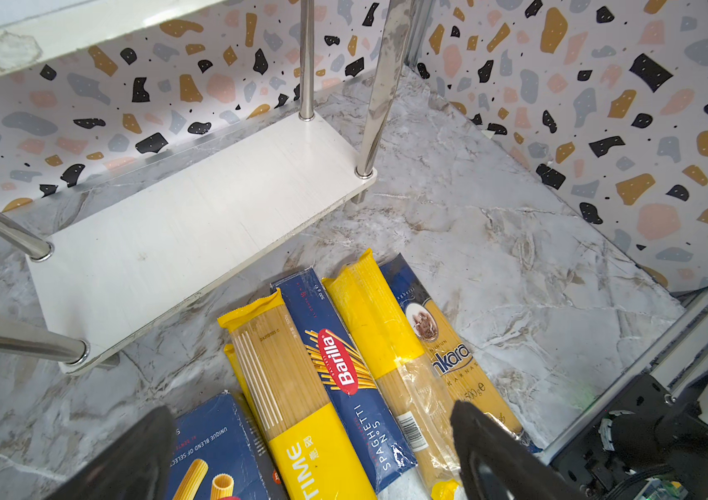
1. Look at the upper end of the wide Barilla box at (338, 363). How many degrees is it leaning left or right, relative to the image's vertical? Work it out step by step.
Ends: upper (292, 272); lower (398, 479)
Result: 27° left
